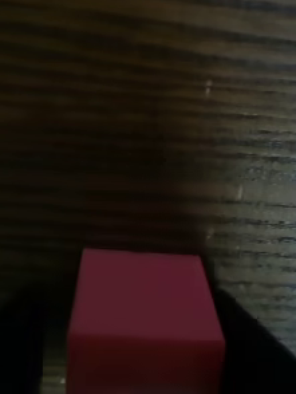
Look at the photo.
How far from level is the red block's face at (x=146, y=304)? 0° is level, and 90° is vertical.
87 degrees
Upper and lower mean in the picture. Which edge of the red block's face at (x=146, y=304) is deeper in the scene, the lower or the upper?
upper
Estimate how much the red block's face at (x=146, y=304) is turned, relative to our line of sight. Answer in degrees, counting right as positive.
9
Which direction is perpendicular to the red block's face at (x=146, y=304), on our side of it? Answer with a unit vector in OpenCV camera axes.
(0.10, -0.90, -0.42)
